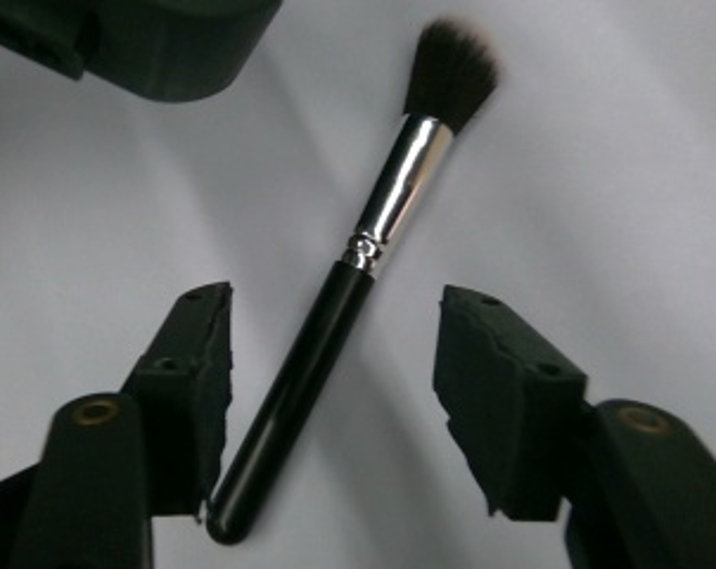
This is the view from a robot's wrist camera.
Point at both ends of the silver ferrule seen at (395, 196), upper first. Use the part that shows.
(434, 119) and (358, 268)

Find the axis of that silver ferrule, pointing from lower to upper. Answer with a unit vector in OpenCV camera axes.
[0.44, -0.88, 0.21]

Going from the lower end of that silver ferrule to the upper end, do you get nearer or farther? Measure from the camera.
Farther.

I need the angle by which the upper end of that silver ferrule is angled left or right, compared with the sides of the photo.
27° right.

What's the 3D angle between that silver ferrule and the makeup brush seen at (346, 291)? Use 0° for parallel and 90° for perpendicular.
1°.

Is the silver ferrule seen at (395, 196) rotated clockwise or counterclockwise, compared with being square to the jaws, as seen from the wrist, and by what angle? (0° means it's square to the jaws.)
30° clockwise.

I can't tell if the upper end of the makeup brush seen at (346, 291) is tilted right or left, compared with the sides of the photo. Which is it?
Right.

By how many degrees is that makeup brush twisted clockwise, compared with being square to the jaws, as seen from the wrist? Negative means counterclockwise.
31

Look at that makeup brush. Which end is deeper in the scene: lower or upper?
The upper end.

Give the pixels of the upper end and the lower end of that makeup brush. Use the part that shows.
(479, 30) and (219, 541)

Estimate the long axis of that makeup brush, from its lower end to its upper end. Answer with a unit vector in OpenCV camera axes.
[0.44, -0.87, 0.23]

